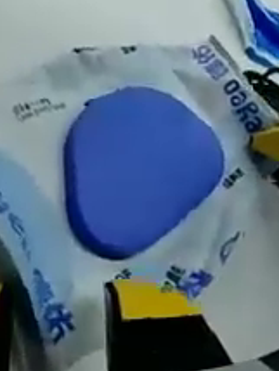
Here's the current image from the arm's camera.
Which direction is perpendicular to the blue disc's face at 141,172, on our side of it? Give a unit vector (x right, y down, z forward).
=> x=0.59, y=-0.30, z=-0.75
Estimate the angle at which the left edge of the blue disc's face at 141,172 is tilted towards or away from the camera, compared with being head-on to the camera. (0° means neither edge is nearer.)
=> towards the camera by 39 degrees
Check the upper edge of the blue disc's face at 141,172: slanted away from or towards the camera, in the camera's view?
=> away from the camera
